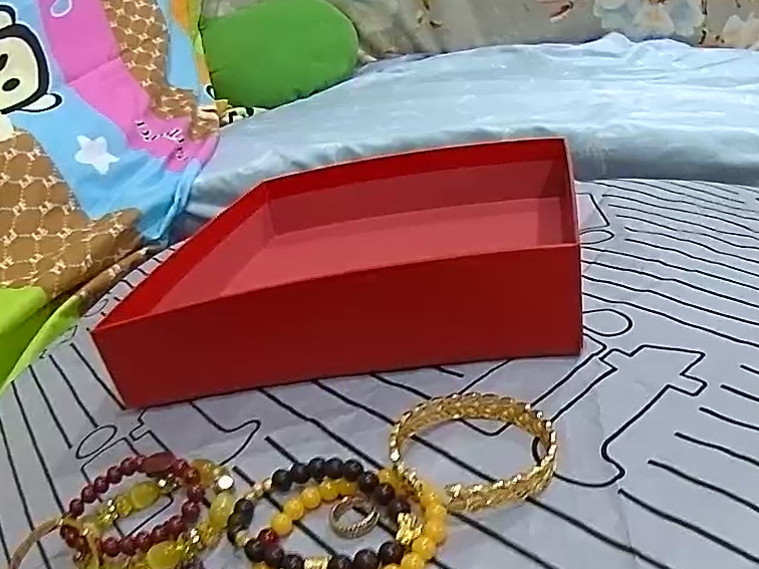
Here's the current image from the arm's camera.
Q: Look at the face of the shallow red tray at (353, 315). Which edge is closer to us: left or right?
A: the right edge
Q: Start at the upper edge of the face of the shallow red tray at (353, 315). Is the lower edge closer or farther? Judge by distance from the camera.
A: farther
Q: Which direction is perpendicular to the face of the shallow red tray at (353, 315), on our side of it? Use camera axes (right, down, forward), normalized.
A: x=-0.21, y=0.45, z=-0.87
